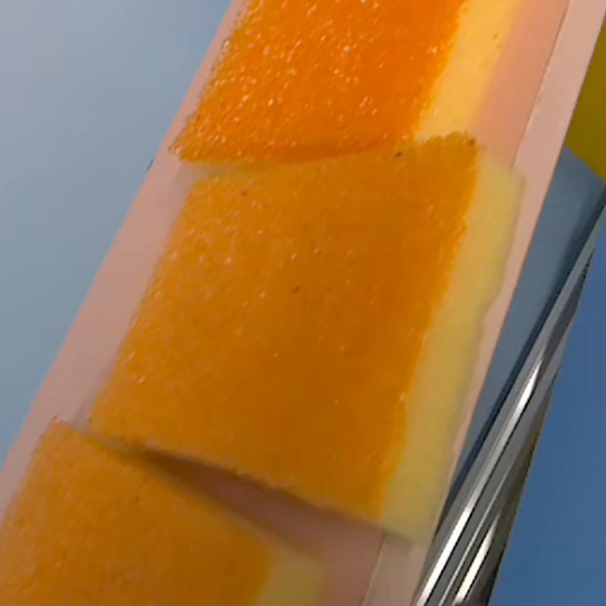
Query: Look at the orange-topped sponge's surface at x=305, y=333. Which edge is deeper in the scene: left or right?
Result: The left edge.
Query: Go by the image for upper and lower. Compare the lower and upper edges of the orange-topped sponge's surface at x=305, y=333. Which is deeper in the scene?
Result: The upper edge.
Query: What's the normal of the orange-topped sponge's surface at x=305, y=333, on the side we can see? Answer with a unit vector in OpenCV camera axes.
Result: [-0.74, -0.38, -0.55]
